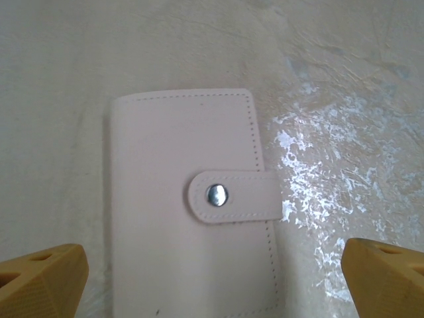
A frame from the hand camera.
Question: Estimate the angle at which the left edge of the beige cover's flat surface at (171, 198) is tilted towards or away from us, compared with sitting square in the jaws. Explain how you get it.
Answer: Normal (right, down, forward): x=0.03, y=-0.16, z=-0.99
Line between the fingertips: x=1.00, y=0.01, z=0.00
Result: 2 degrees towards us

